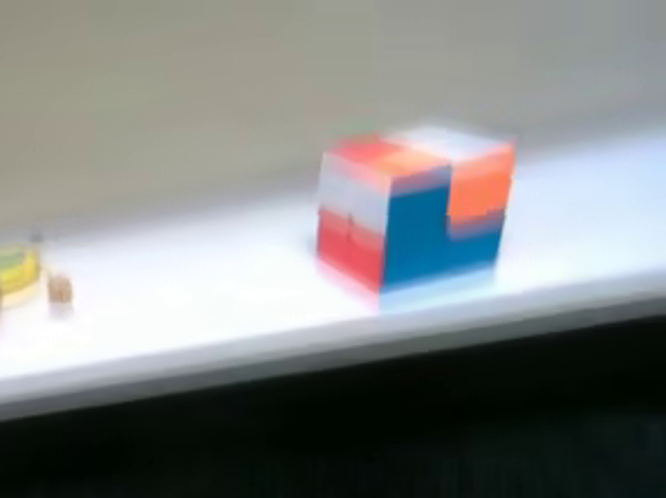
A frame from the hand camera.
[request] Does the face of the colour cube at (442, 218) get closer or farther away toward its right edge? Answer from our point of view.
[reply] farther away
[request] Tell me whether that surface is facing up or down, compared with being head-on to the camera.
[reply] down
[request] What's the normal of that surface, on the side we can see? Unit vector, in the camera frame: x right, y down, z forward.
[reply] (0.48, 0.35, -0.80)
